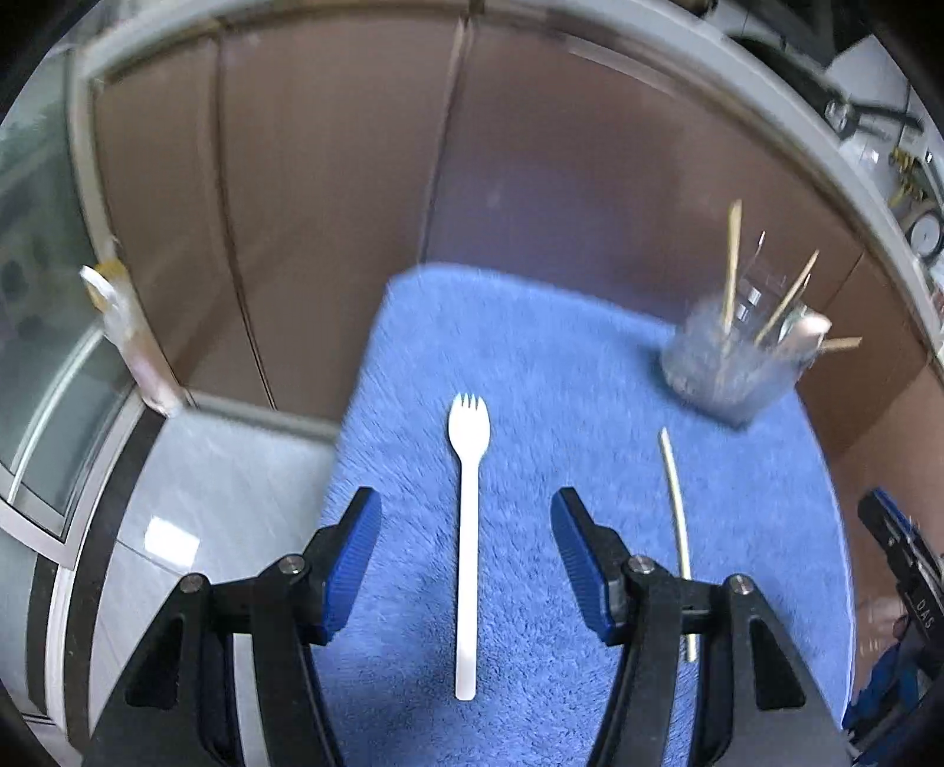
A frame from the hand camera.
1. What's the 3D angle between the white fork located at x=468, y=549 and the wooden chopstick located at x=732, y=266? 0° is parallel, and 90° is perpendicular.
64 degrees.
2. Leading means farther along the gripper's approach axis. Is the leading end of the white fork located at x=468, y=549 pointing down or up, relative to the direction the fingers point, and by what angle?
Up by 39 degrees.
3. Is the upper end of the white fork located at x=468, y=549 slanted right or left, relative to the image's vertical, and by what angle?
Right by 1 degree.
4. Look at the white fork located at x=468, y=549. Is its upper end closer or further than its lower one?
Further.
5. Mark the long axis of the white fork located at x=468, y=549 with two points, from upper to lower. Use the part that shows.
x=470, y=395 and x=465, y=700
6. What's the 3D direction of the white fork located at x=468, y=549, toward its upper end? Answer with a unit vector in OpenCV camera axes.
(0.01, -0.79, 0.62)
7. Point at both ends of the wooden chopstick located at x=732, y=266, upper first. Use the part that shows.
x=734, y=198 and x=724, y=334
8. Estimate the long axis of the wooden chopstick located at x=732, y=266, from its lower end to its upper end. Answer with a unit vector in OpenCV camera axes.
(-0.06, -0.90, -0.43)
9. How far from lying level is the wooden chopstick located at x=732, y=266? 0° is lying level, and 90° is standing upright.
62 degrees.
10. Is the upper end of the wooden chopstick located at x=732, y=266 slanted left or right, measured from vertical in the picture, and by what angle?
Right by 4 degrees.
